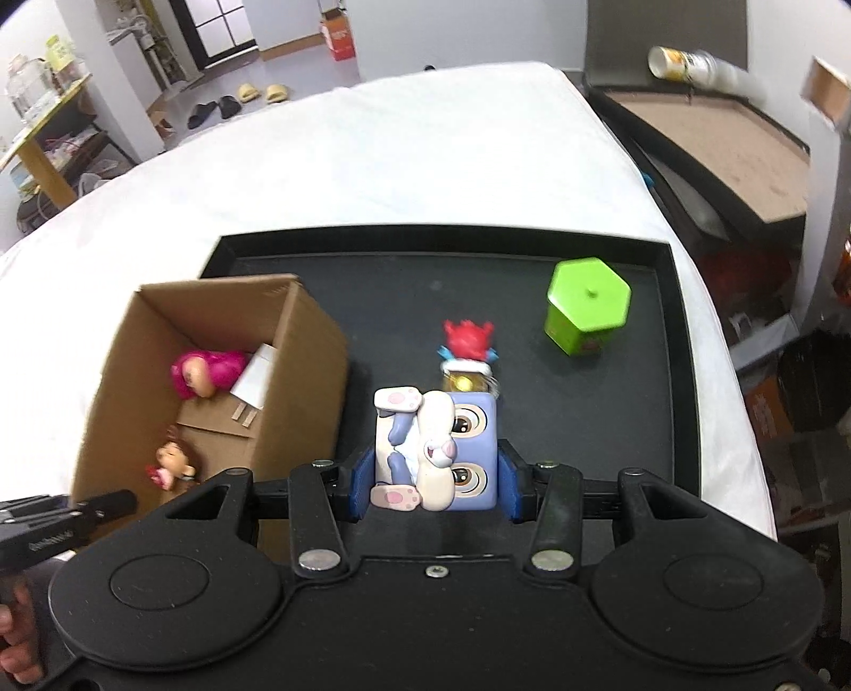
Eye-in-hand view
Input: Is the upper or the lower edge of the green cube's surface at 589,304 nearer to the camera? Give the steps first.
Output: Normal (right, down, forward): [-0.16, -0.39, -0.91]
Result: Lower
